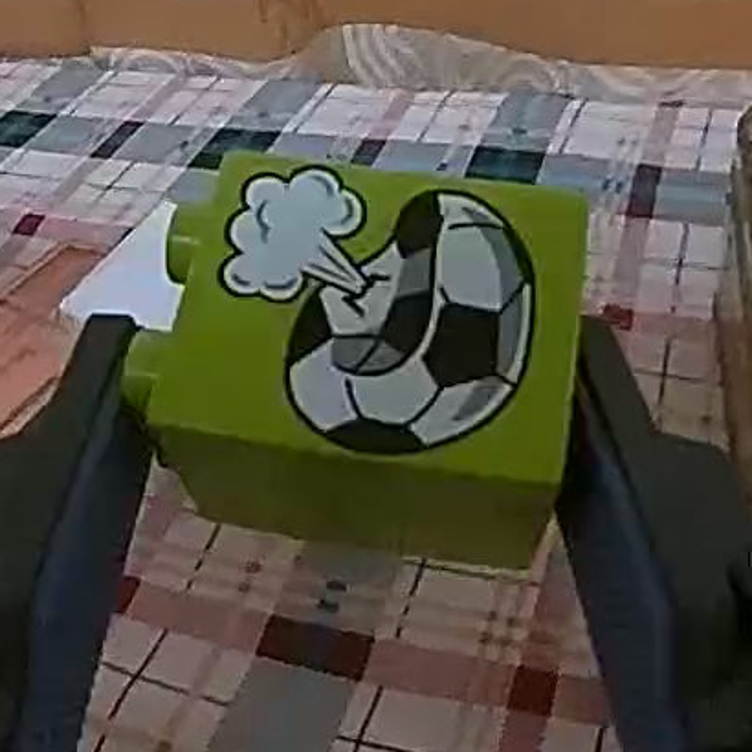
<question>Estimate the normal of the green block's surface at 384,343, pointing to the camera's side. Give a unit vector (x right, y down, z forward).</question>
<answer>x=-0.07, y=-0.40, z=-0.91</answer>
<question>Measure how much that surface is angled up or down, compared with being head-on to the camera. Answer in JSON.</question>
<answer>{"direction": "up", "degrees": 25}</answer>
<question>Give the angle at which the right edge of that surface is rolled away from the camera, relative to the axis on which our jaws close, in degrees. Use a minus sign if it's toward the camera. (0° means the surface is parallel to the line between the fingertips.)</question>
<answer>-6</answer>
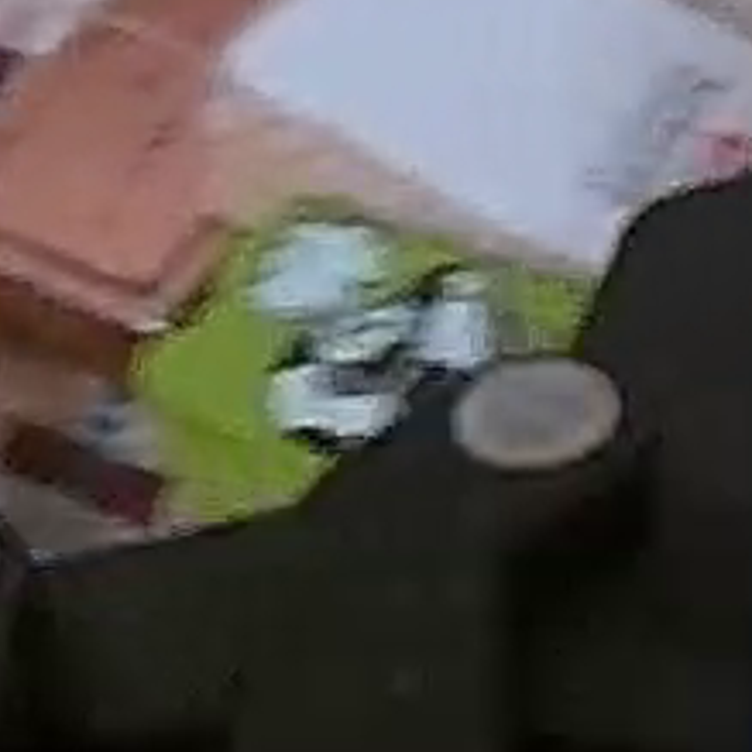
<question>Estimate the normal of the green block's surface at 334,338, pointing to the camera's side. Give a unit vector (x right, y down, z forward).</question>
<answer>x=-0.18, y=-0.61, z=-0.77</answer>
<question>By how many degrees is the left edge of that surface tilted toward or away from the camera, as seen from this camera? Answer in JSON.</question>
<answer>{"direction": "away", "degrees": 14}</answer>
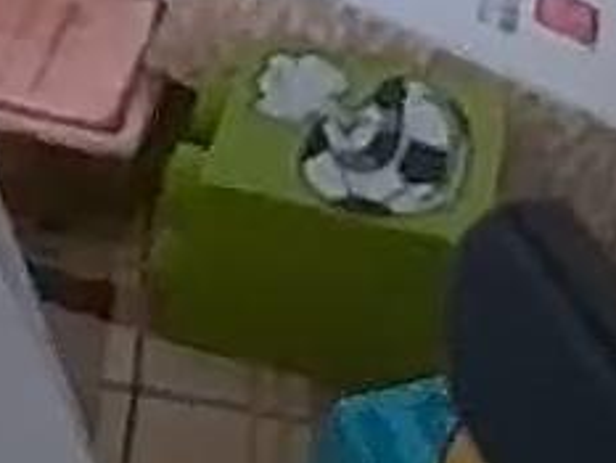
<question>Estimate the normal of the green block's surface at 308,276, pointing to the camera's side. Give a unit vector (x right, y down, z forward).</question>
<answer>x=-0.17, y=0.62, z=-0.76</answer>
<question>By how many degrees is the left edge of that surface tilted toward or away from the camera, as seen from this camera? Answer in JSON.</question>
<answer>{"direction": "away", "degrees": 13}</answer>
